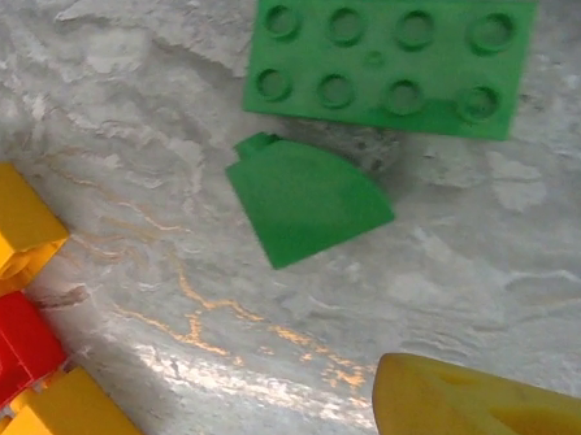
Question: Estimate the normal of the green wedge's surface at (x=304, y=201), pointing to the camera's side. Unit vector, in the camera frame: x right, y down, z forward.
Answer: [-0.15, 0.13, -0.98]

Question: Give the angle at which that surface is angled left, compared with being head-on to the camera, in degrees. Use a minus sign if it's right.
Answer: 7

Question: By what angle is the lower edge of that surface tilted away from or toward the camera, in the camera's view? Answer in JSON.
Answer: {"direction": "away", "degrees": 6}

